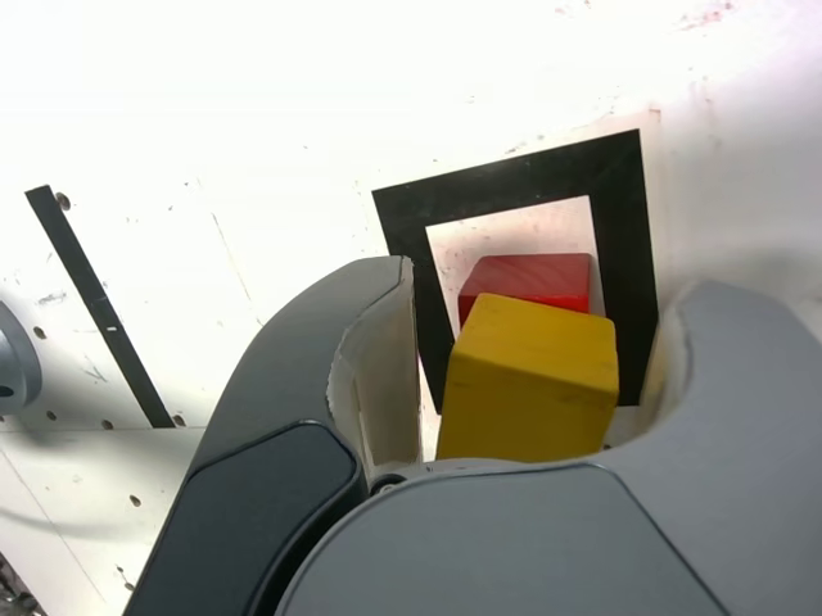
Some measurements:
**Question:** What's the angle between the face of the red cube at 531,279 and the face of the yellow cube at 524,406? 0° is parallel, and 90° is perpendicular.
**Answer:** 82°.

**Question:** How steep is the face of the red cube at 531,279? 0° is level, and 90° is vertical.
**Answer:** 89°.

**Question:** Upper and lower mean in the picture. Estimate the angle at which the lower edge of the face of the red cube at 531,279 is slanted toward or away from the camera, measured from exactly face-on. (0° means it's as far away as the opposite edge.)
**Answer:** 68° toward the camera.

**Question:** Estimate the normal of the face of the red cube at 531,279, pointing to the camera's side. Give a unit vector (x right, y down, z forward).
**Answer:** (-0.15, -0.90, -0.40)

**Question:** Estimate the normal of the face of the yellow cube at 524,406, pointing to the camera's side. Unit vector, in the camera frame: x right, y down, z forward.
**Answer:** (-0.31, 0.30, -0.90)

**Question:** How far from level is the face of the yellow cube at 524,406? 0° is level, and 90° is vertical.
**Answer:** 7°.

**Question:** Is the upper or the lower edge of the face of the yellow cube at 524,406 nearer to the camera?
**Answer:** The upper edge.

